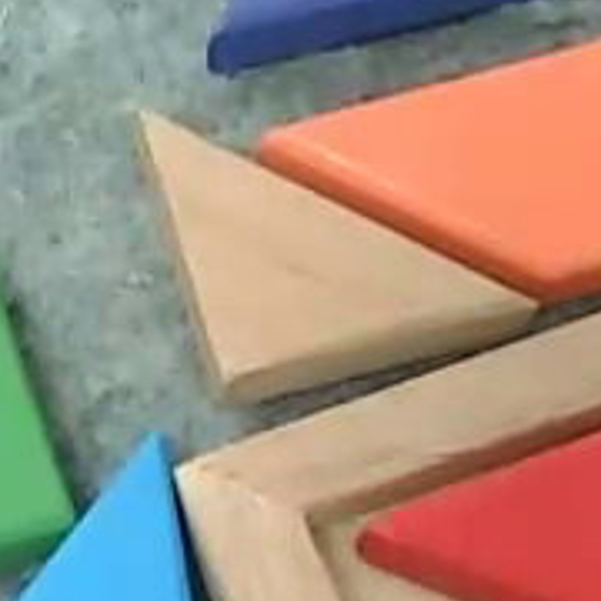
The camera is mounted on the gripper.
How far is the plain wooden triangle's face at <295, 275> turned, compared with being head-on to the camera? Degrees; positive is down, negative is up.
-34
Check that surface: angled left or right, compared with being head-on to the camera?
right
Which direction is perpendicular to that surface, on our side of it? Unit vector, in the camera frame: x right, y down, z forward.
(0.19, -0.54, -0.82)
